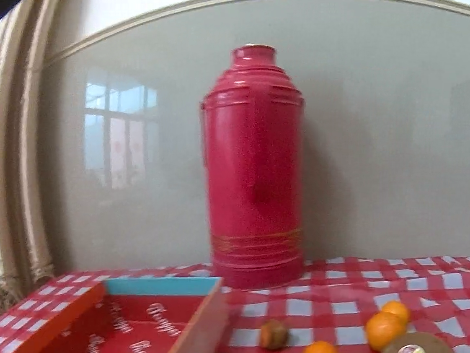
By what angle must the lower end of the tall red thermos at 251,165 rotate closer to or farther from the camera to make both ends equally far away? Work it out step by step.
Ends: lower 259,289; upper 251,44
Axis, upper to lower (right, down, forward): (0.07, 1.00, 0.06)
Result: Turn it closer to the camera by 2 deg
